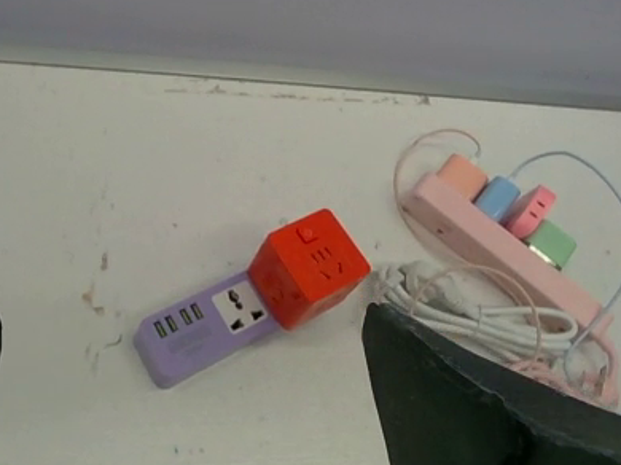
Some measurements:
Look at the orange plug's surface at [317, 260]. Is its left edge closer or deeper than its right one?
closer
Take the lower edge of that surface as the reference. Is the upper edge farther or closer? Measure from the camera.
farther
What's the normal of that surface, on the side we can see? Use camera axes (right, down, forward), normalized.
(0.33, -0.45, -0.83)
